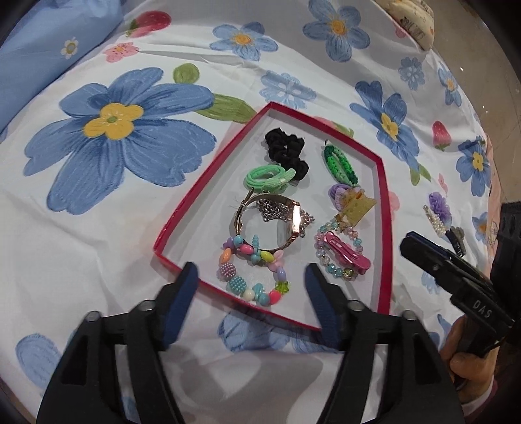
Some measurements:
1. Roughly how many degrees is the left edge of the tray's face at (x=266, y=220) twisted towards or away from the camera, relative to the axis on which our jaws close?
towards by 15°
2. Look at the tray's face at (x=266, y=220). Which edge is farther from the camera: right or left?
right
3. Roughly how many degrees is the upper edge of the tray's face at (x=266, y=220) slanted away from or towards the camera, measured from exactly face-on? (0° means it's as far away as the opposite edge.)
away by 29°
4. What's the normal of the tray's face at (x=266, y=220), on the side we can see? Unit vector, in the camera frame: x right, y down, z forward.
[0.31, -0.49, -0.81]
